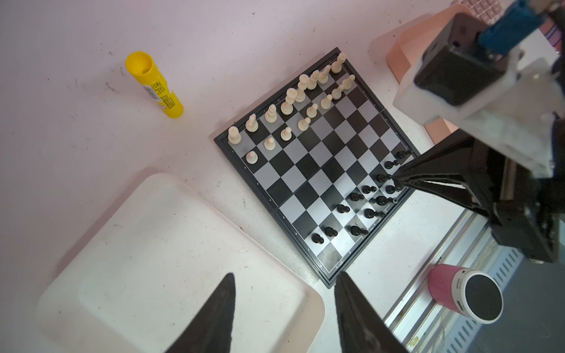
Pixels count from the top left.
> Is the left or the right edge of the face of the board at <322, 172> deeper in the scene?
the right edge
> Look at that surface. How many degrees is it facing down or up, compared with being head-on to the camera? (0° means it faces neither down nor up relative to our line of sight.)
10° up
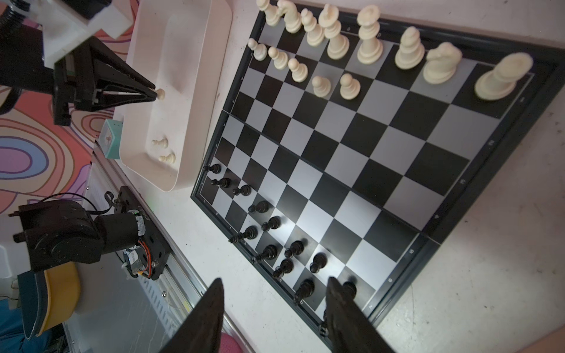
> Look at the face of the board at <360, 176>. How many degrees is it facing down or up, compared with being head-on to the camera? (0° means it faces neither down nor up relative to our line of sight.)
1° up
